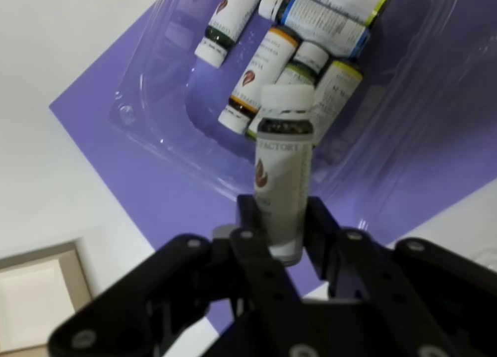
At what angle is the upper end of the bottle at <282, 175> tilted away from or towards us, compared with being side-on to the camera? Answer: 10 degrees towards us
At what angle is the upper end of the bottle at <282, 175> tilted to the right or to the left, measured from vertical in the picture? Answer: 0 degrees
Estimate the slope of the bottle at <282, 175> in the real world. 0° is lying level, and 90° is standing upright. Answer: 3 degrees
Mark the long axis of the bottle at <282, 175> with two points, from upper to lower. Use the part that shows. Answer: <282, 84> and <283, 264>
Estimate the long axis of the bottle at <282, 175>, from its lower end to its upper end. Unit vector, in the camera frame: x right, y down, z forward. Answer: (-0.02, -0.98, -0.18)
